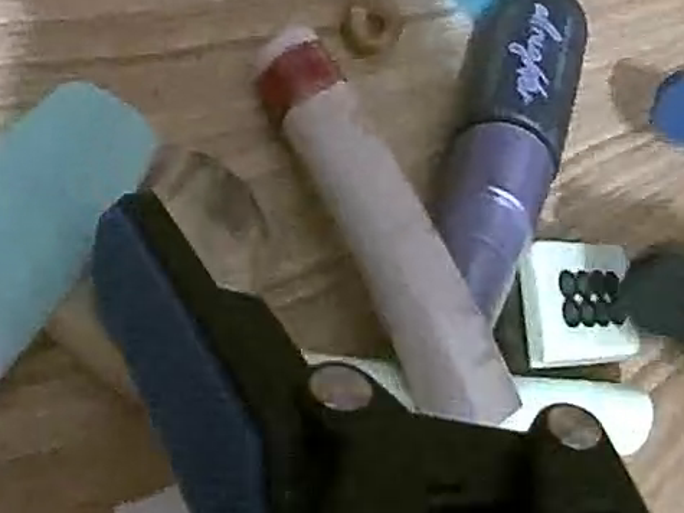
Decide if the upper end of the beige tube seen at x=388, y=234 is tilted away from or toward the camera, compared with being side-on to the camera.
Away.
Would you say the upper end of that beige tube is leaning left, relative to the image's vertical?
Yes.
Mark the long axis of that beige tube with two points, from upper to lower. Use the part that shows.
x=274, y=38 and x=484, y=435
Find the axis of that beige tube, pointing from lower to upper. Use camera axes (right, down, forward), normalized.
x=-0.46, y=-0.84, z=0.30
